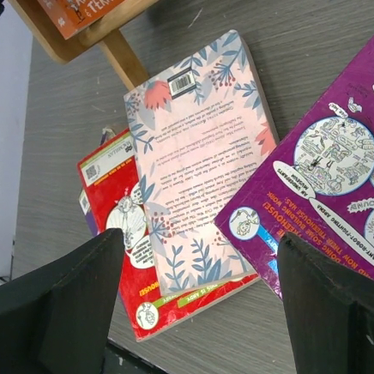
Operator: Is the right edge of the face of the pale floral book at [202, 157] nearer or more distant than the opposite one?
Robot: nearer
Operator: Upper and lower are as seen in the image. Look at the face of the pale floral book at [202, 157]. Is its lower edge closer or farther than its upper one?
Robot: closer
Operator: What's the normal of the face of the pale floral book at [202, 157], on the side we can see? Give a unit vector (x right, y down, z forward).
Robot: x=-0.48, y=-0.19, z=-0.86
